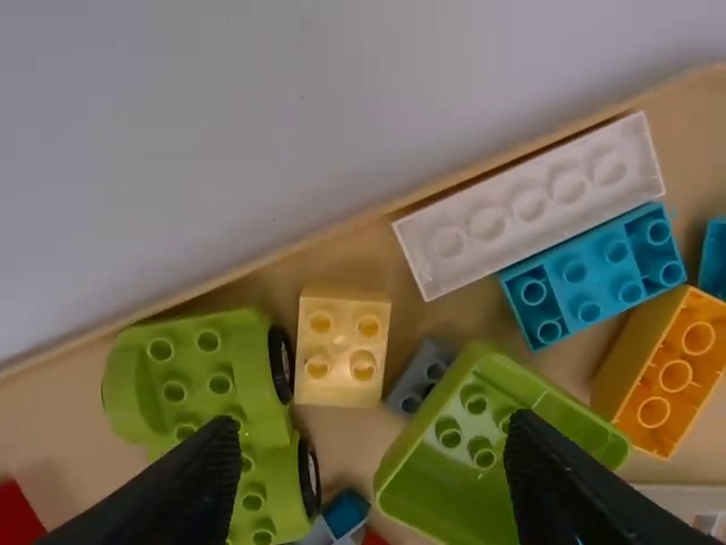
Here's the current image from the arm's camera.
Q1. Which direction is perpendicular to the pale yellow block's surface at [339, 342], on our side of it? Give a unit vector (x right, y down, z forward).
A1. x=0.08, y=0.17, z=-0.98

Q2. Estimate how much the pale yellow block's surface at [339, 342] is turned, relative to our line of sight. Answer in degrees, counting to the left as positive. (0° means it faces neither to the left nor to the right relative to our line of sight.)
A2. -2

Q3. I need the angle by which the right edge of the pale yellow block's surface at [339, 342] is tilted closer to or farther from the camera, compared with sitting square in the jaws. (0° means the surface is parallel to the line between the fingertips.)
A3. 6° farther

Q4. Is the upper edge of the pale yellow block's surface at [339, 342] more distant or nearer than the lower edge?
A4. nearer

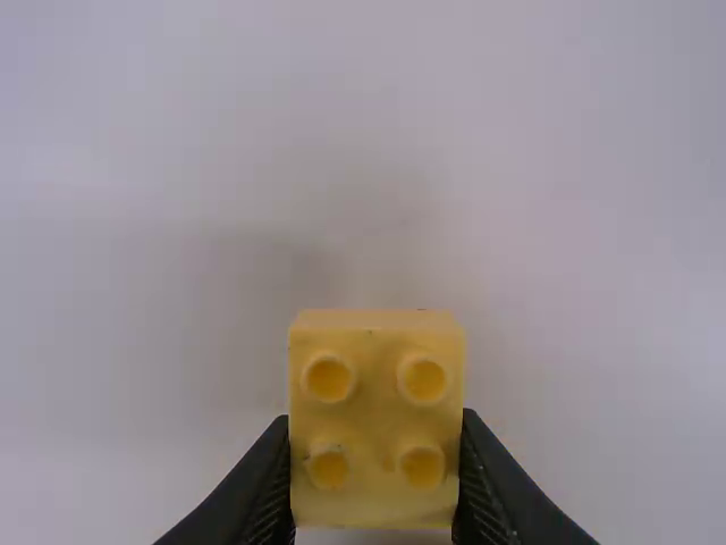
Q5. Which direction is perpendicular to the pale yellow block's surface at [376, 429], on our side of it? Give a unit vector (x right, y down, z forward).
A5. x=-0.02, y=0.05, z=-1.00

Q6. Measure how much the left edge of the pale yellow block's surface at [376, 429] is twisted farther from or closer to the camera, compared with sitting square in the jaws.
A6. 0°

